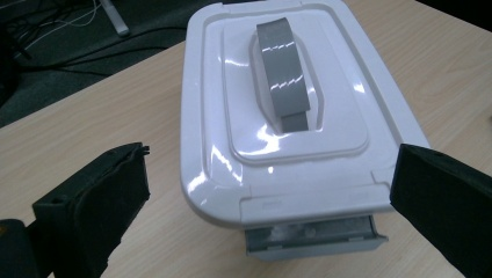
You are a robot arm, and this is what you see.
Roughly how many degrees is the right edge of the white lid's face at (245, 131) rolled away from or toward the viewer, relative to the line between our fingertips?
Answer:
toward the viewer by 2°
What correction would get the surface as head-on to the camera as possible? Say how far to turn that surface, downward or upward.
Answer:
turn it downward by 36°
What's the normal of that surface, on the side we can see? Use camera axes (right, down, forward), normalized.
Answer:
x=-0.02, y=-0.57, z=-0.82
